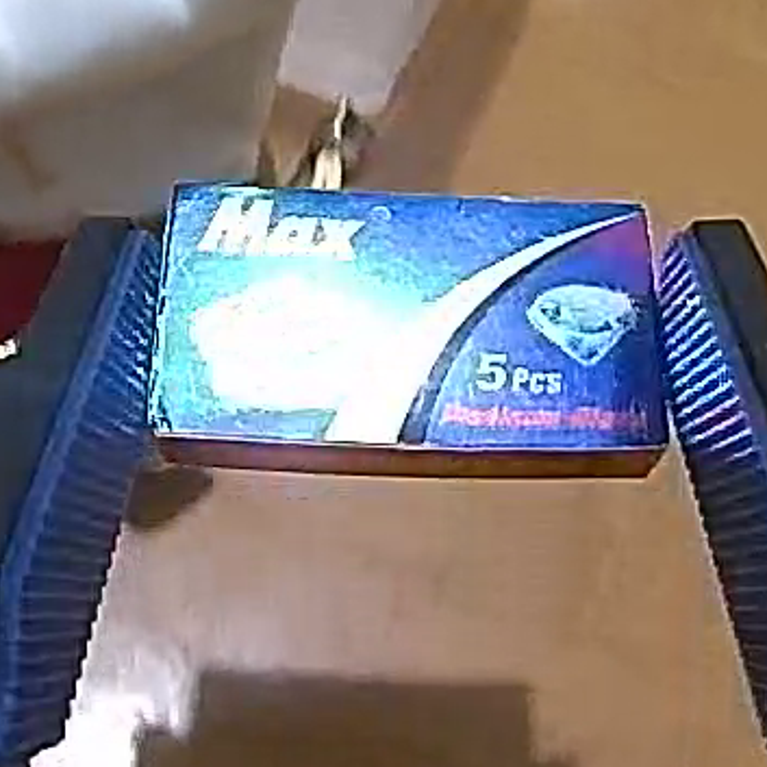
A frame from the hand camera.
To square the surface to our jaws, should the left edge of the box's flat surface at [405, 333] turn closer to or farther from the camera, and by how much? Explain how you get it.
Normal (right, down, forward): (0.08, -0.30, -0.95)
Line between the fingertips: (1.00, 0.00, 0.00)
Result: turn it farther from the camera by 5 deg

